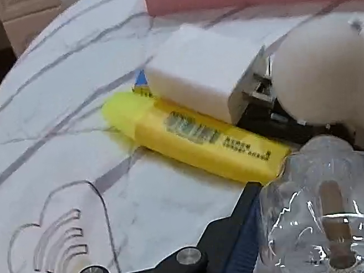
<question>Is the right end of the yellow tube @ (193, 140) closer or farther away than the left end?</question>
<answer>Closer</answer>
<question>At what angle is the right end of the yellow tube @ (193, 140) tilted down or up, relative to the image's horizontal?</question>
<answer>22° down</answer>
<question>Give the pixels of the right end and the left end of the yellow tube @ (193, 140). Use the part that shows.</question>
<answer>(284, 173) and (104, 102)</answer>
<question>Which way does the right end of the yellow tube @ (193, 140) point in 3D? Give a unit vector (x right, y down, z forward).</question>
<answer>x=0.81, y=0.31, z=-0.49</answer>
